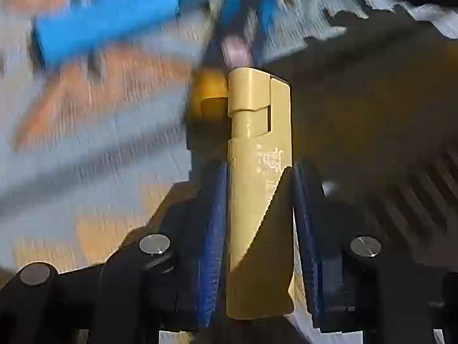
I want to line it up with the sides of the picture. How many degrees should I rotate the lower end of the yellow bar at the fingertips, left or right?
Turn it 1 degree left

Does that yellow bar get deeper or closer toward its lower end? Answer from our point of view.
Closer

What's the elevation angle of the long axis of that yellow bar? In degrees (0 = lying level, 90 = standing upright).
8 degrees

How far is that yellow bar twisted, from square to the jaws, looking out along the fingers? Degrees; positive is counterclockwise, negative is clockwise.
1

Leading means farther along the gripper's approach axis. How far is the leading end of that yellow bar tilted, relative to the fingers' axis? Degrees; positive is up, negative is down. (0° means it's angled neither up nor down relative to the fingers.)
47

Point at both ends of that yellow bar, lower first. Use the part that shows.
(262, 319) and (258, 67)

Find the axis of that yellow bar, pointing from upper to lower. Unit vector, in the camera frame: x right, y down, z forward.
(-0.01, 0.98, -0.21)

